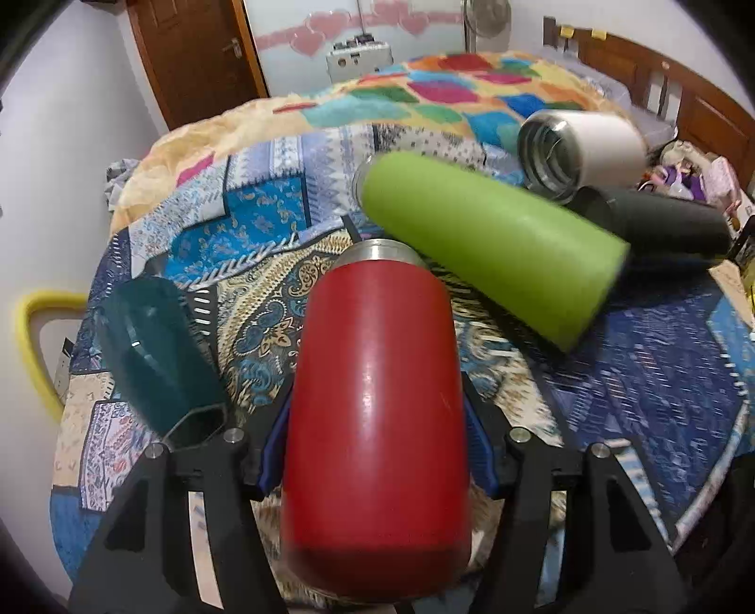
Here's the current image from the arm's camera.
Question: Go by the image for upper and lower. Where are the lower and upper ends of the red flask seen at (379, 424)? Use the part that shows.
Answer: (375, 602) and (382, 239)

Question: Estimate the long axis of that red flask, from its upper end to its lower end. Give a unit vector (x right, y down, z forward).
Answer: [-0.02, 0.81, -0.58]

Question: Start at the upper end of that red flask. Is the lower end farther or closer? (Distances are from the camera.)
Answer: Closer

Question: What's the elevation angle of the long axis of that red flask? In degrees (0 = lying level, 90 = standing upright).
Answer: 0 degrees

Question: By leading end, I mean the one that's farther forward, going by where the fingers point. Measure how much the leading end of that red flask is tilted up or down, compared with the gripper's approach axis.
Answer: Up by 38 degrees

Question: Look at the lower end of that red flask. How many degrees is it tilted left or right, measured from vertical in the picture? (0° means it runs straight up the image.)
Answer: Left by 1 degree

